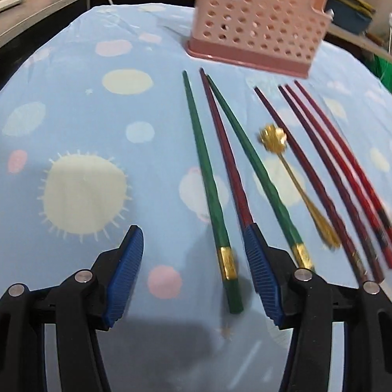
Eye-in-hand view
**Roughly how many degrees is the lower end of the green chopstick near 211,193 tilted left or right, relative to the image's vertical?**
12° right

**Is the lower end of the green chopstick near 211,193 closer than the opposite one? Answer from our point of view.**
yes

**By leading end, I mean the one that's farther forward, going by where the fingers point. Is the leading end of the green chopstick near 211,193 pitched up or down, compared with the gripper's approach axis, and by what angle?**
37° up

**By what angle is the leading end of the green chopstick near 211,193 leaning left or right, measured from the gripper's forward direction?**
10° left

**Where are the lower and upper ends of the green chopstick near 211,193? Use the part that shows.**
236,314 and 183,71

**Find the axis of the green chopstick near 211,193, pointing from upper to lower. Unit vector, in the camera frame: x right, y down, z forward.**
[0.15, 0.85, -0.50]

